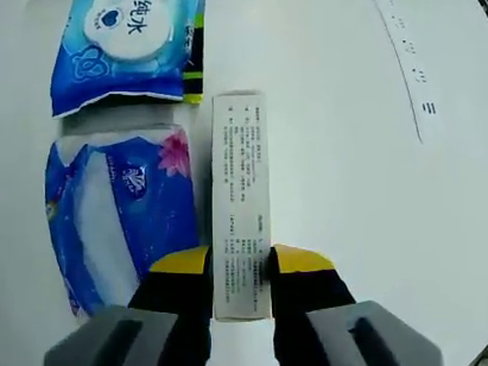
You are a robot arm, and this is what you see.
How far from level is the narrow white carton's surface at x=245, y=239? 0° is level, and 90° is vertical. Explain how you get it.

Normal (right, down, forward): x=0.02, y=-0.22, z=-0.98
Up: x=0.17, y=-0.08, z=-0.98
Result: 12°

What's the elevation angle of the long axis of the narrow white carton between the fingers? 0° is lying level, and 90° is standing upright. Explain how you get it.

Ends: lower x=243, y=321; upper x=238, y=92
Axis, upper to lower (right, down, forward): x=0.02, y=0.98, z=-0.21
Up: x=0.17, y=-0.08, z=-0.98
Result: 7°

